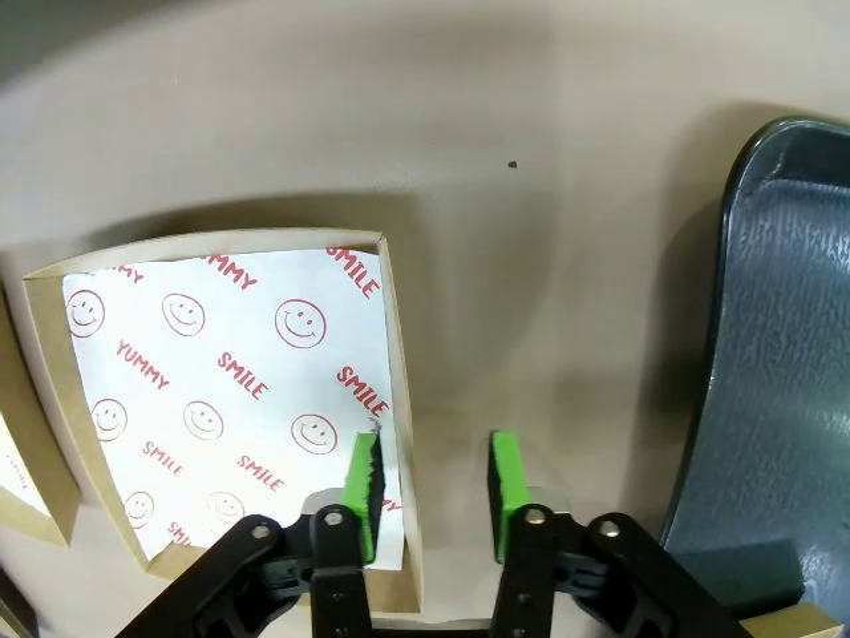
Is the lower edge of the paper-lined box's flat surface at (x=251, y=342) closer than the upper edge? no
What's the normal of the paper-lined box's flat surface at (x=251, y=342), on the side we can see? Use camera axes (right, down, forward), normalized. [-0.06, 0.38, -0.92]
